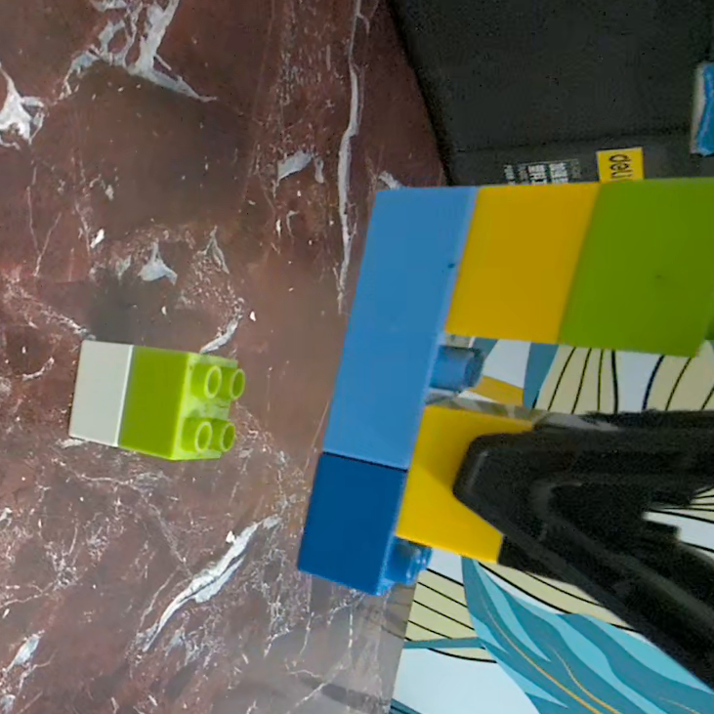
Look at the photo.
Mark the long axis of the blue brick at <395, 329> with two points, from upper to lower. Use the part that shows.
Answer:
<432, 187> and <361, 461>
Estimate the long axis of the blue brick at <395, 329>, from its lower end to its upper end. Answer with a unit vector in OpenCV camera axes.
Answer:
[0.19, -0.98, -0.05]
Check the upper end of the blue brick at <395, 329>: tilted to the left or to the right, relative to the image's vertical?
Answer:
To the right.
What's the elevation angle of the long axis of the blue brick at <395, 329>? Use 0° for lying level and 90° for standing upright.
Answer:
4 degrees.
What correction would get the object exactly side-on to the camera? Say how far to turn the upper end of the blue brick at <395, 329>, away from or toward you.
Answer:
Turn it 1 degree away from me.
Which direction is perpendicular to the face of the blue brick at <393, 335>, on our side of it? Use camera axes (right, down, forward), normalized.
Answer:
[-0.26, 0.00, -0.97]
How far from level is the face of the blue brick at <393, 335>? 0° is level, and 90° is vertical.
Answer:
88 degrees.
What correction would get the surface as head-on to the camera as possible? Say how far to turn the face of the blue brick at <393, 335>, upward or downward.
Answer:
Turn it 1 degree downward.
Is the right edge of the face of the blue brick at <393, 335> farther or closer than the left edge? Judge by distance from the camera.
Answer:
Closer.
